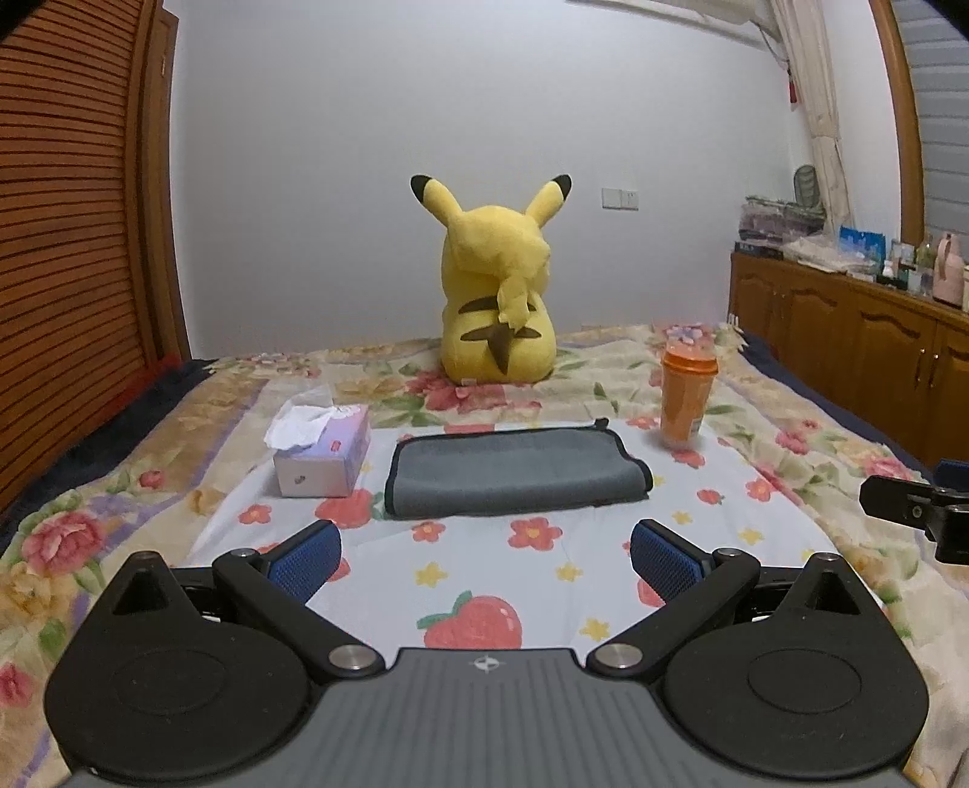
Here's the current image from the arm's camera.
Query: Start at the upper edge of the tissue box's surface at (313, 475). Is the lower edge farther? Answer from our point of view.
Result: Yes.
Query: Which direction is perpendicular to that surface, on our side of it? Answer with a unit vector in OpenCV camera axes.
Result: (0.07, 0.31, -0.95)
